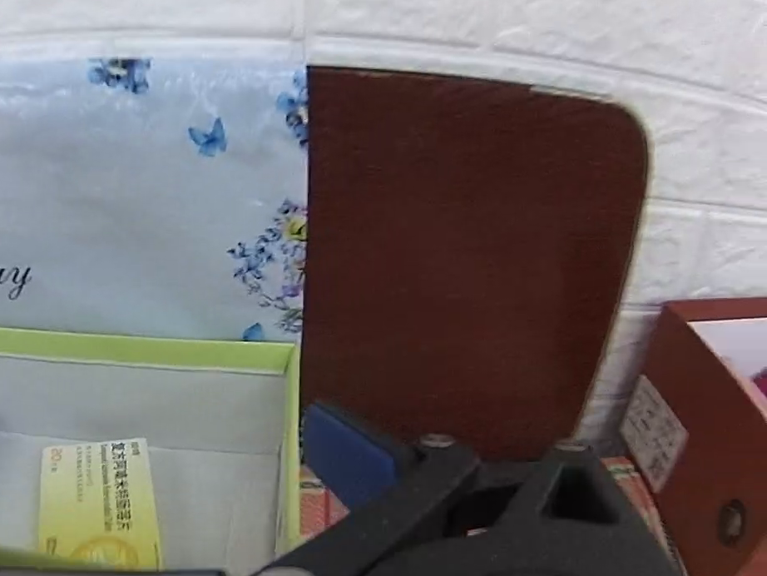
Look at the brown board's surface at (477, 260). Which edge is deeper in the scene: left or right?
The right edge
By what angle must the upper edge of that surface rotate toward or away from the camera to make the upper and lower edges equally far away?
Turn it away from the camera by 25 deg
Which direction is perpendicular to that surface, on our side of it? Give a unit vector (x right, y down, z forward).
[0.17, 0.45, -0.88]
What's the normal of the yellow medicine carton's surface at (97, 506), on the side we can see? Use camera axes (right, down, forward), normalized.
[0.12, -0.86, -0.49]
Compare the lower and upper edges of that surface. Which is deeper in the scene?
The upper edge
